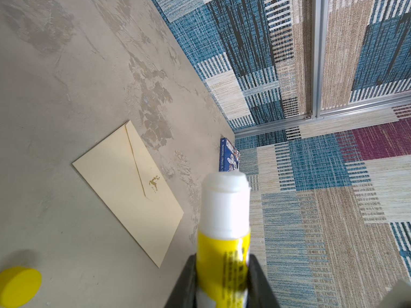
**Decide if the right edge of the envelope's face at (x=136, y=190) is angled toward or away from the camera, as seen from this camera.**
away from the camera

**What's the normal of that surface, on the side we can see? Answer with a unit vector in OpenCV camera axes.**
(0.88, -0.14, -0.44)

